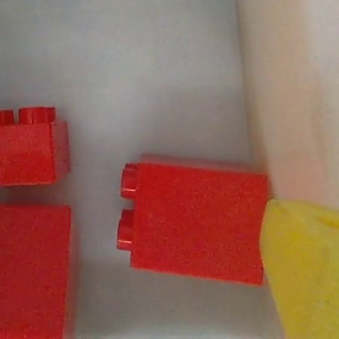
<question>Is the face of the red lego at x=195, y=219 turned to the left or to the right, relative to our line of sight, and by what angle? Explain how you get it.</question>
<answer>Normal (right, down, forward): [0.05, 0.15, -0.99]
Result: to the right by 6 degrees</answer>
